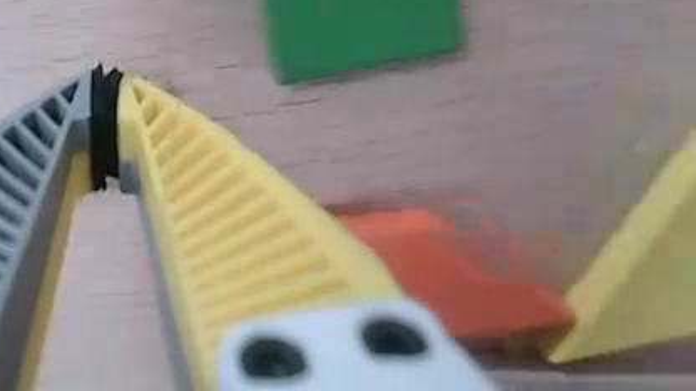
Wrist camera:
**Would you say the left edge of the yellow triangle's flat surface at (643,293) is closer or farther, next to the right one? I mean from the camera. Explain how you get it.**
Normal (right, down, forward): (0.24, 0.44, -0.87)
Result: Closer.

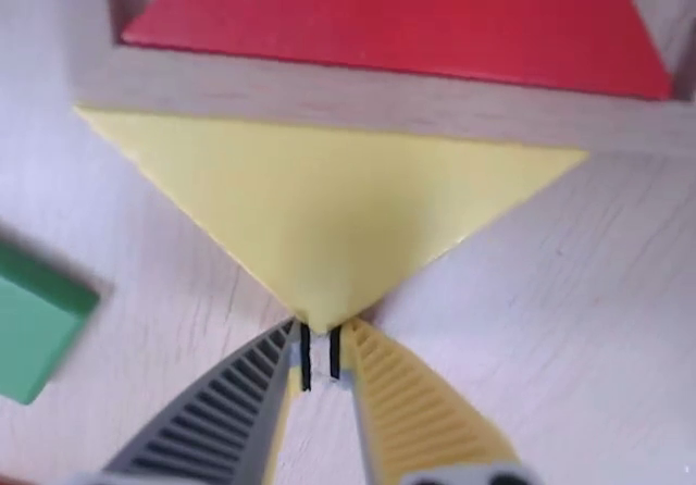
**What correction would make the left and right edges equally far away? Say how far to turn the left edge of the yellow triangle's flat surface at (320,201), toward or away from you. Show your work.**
Normal (right, down, forward): (0.01, 0.44, -0.90)
Result: Turn it toward me by 3 degrees.

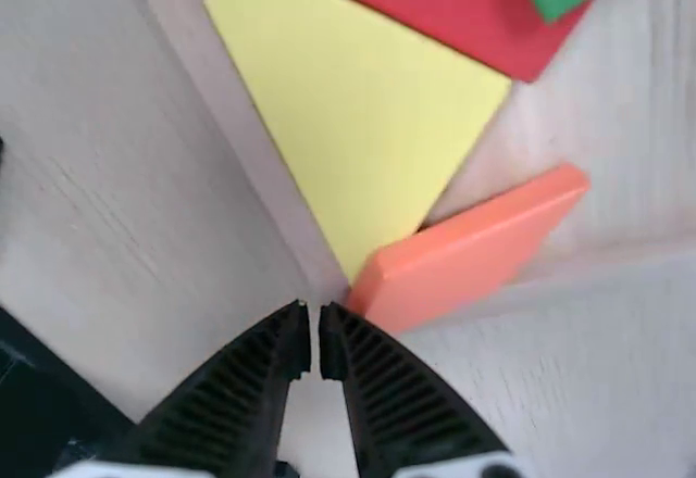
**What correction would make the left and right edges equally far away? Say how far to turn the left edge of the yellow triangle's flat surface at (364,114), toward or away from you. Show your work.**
Normal (right, down, forward): (-0.10, 0.62, -0.77)
Result: Turn it toward me by 4 degrees.

